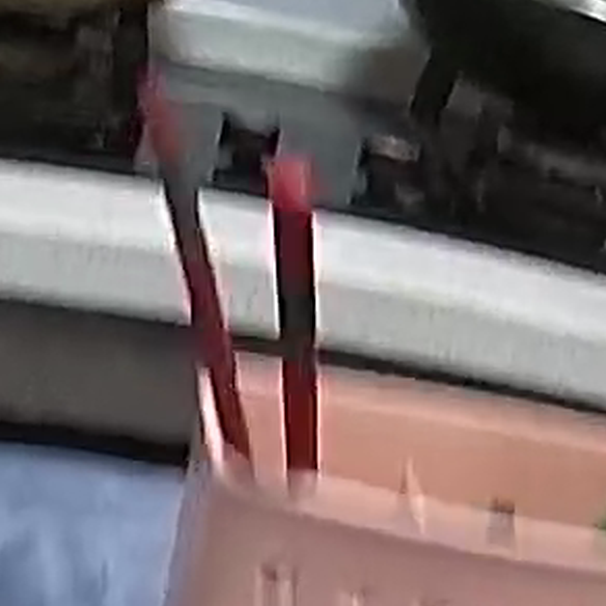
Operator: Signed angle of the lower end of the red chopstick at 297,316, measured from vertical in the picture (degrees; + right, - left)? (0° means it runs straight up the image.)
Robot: 2
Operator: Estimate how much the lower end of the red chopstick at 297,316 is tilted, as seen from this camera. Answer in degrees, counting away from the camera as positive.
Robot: 49
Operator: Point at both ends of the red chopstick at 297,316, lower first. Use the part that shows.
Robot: 302,478 and 288,154
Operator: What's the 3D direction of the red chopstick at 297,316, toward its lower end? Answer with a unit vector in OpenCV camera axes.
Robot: x=0.02, y=0.67, z=0.74
